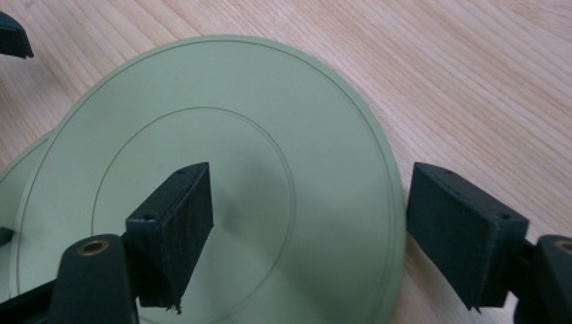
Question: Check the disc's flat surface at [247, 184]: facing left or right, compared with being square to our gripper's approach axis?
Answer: Left

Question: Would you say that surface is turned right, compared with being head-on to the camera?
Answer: No

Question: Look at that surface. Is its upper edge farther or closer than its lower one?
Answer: Farther

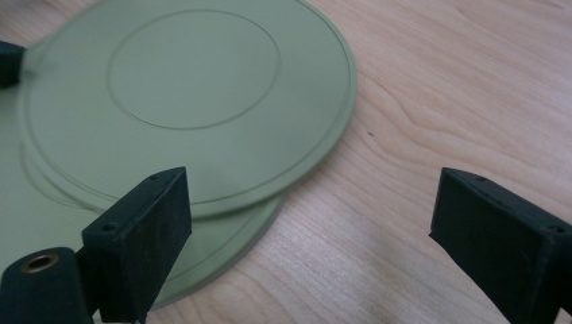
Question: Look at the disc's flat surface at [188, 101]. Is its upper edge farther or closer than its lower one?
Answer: Farther

